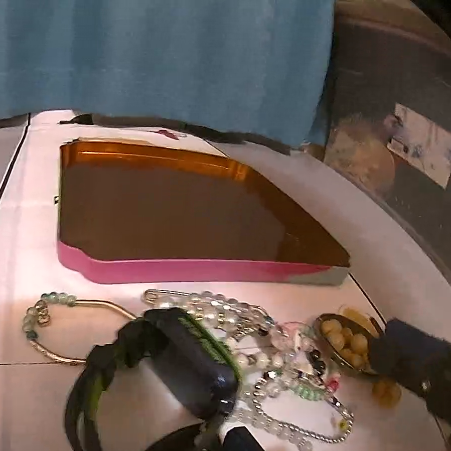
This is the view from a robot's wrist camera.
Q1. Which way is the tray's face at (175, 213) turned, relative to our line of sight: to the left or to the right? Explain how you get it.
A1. Normal (right, down, forward): (0.29, -0.86, -0.42)
Result: right

